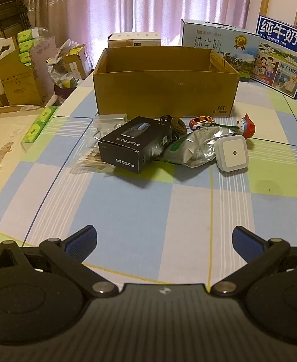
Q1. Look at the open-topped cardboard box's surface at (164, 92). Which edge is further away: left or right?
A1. Right.

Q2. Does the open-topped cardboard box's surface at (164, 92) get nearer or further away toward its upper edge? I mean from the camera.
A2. Nearer.

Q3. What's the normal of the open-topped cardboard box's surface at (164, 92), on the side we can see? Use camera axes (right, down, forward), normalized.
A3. x=0.09, y=0.79, z=-0.61

